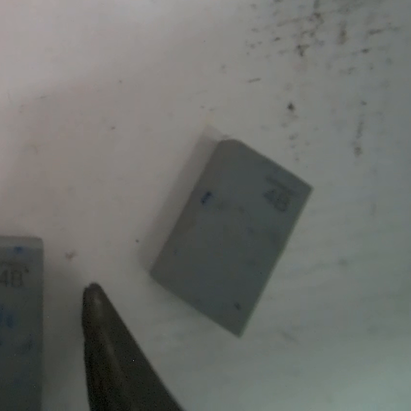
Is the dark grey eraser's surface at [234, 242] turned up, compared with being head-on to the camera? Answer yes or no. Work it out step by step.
Normal (right, down, forward): (0.43, 0.13, -0.89)
Result: no
